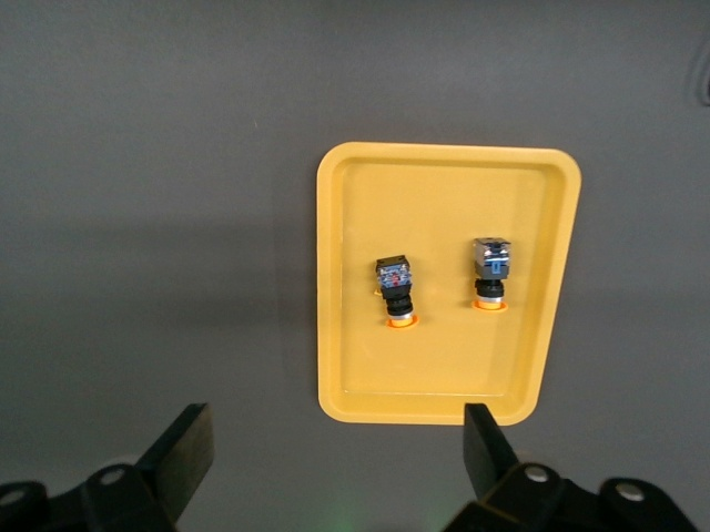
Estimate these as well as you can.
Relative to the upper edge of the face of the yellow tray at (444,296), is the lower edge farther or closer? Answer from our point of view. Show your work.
Normal (right, down, forward): (-0.01, 0.33, -0.94)
Result: farther
